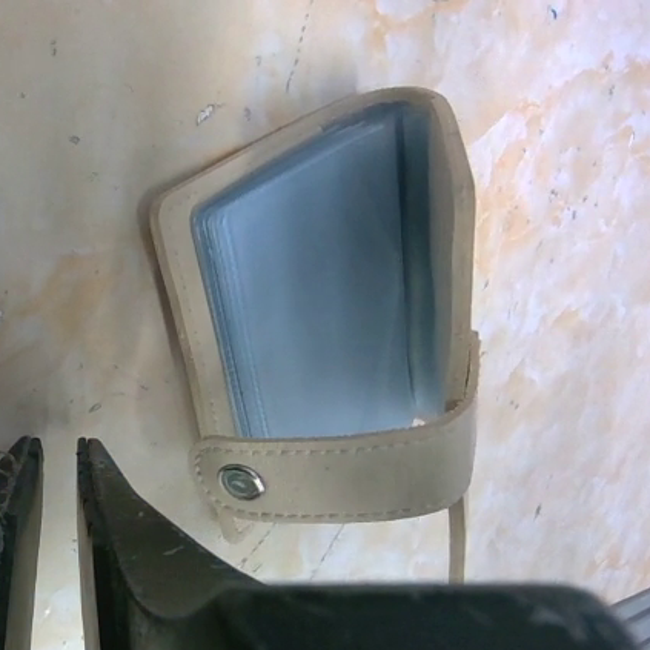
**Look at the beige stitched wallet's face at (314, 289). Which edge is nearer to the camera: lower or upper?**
upper

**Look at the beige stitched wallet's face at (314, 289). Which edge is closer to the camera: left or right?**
left

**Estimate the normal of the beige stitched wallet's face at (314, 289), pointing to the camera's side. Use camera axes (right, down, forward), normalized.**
[0.64, 0.20, -0.74]

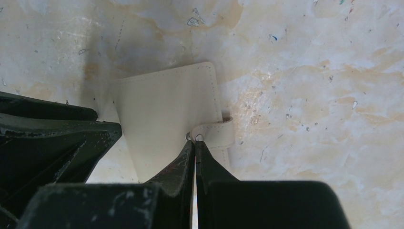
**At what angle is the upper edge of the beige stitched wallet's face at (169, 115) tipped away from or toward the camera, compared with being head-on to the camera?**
16 degrees toward

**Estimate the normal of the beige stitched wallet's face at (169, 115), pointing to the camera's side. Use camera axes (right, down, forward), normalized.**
[0.02, 0.27, -0.96]

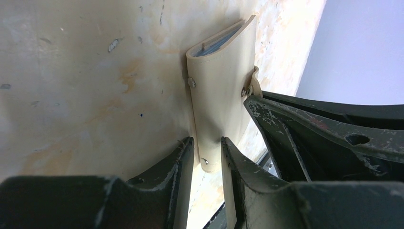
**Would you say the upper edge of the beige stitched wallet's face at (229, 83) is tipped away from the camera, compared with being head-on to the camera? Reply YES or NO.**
NO

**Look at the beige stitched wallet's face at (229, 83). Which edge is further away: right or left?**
right

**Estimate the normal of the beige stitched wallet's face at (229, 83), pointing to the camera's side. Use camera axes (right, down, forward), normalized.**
[0.80, 0.34, -0.50]

